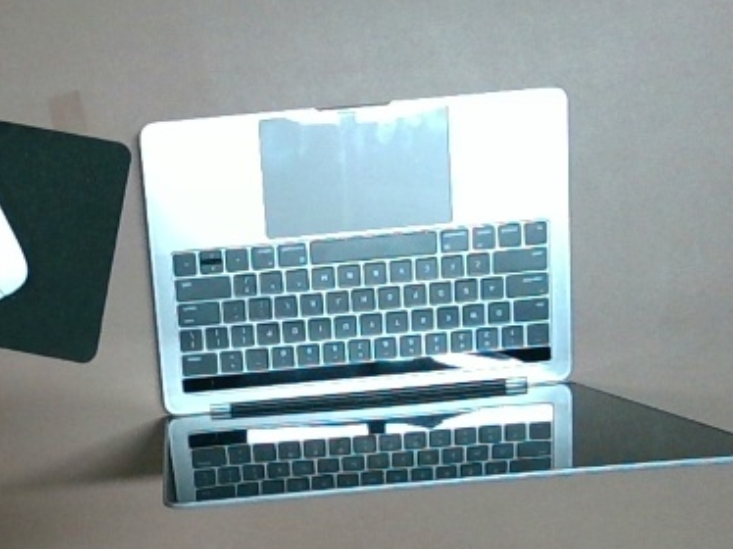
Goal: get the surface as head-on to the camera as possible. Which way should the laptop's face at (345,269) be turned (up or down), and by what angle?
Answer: turn it 2° up
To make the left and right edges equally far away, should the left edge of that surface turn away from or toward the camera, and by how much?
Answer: turn it 14° away from the camera
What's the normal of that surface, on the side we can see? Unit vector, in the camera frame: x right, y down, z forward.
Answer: (0.26, 0.04, -0.96)
